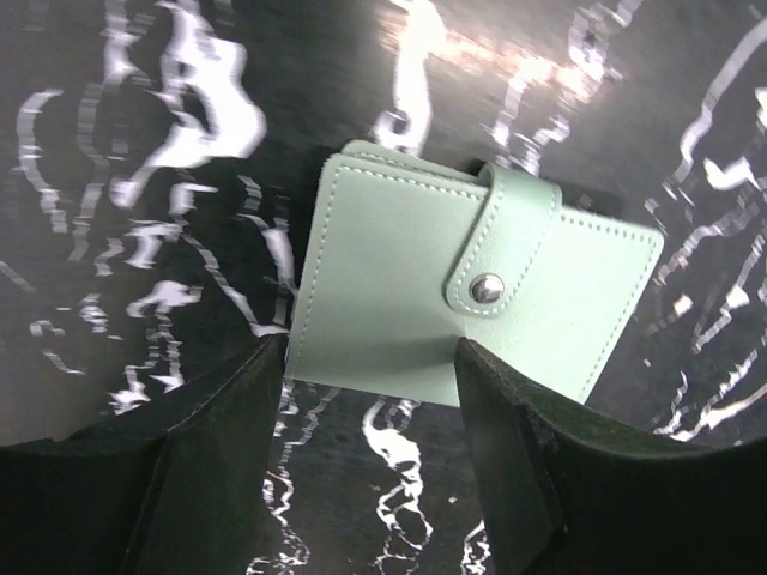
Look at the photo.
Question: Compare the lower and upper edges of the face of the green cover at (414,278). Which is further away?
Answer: lower

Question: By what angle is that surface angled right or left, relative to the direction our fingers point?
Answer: 4 degrees right

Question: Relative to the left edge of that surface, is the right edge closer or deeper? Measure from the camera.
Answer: deeper

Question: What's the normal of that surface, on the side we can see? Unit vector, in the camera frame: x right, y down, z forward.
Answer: (0.09, 0.46, -0.88)

